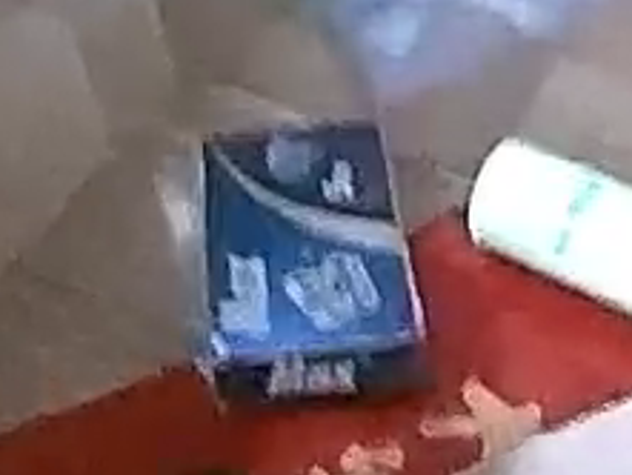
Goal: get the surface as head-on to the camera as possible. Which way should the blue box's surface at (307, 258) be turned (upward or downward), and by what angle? Turn it downward by 48°
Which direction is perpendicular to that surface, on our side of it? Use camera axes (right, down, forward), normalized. (-0.07, -0.75, -0.66)
